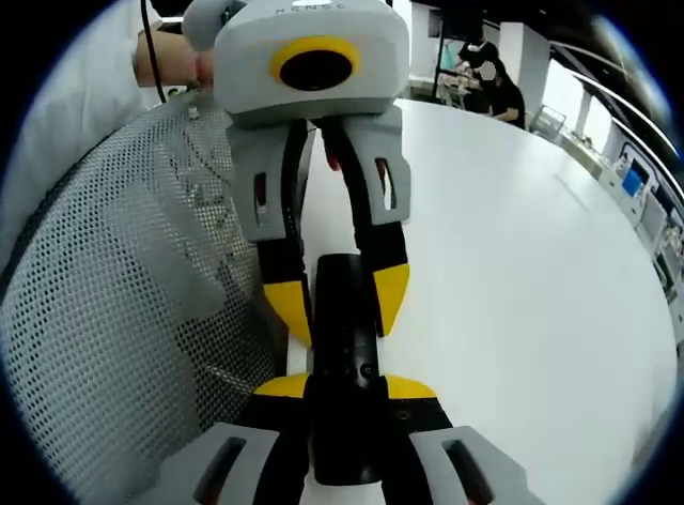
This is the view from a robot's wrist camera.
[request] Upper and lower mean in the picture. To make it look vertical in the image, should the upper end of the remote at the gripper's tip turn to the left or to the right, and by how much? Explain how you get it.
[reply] Ends: upper (344,254); lower (342,485)
Result: 0°
